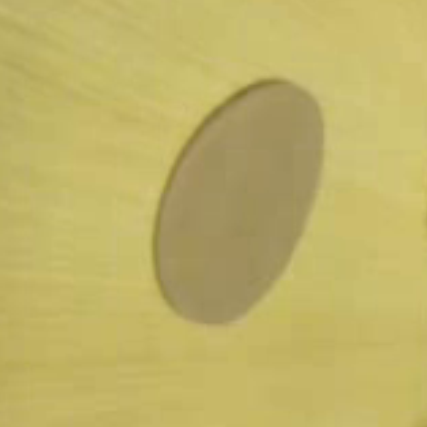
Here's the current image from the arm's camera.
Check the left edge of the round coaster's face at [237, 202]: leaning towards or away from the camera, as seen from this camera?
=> Towards
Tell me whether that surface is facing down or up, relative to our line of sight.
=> Down
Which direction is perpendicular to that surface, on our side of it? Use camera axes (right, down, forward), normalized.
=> [0.77, 0.32, -0.55]
